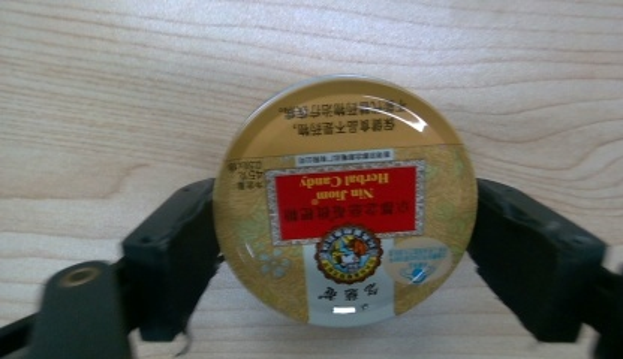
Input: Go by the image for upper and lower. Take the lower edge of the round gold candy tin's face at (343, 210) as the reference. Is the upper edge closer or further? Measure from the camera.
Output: closer
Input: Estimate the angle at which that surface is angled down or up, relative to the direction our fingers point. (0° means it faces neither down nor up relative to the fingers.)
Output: 4° up
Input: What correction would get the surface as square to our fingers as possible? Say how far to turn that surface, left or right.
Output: turn it 2° left
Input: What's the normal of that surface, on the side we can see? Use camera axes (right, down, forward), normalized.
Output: x=0.02, y=0.25, z=-0.97
